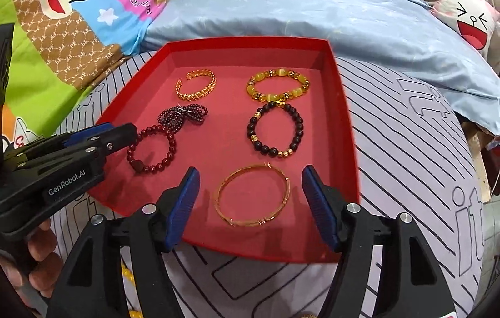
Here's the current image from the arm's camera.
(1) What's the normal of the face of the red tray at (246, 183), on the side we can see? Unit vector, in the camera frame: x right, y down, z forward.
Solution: (-0.10, -0.51, -0.86)
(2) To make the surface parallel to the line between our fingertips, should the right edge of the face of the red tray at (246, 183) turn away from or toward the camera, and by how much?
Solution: Turn it away from the camera by 6 degrees
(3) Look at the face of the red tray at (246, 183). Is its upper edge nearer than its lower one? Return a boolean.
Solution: False
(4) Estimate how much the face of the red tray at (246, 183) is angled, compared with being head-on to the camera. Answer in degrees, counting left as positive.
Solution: 7
